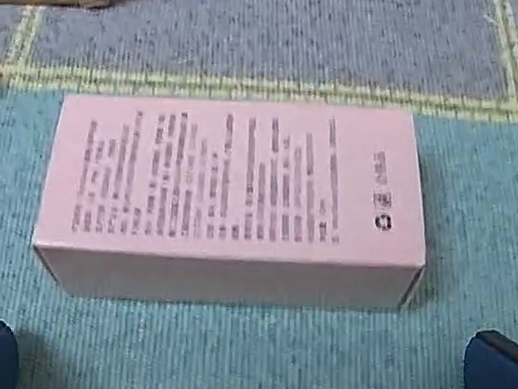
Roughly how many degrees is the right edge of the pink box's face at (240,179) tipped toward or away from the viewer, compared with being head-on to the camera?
away by 2°
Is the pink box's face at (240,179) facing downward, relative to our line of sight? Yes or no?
no
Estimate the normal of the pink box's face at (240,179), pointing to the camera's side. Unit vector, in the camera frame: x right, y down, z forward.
(0.05, -0.46, -0.89)
